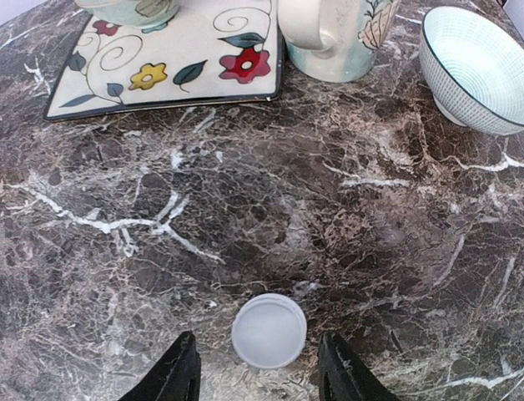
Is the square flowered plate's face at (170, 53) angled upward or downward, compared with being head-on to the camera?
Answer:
Up.
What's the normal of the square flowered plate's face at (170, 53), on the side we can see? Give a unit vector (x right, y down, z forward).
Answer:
[-0.07, -0.31, -0.95]
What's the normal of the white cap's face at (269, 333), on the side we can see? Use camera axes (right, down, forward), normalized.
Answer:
[-0.15, -0.34, -0.93]
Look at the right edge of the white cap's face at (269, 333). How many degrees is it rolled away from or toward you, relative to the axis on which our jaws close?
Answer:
Toward by 9°.
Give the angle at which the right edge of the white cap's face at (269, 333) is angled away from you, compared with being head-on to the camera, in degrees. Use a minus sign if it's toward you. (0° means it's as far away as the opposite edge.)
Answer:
-7
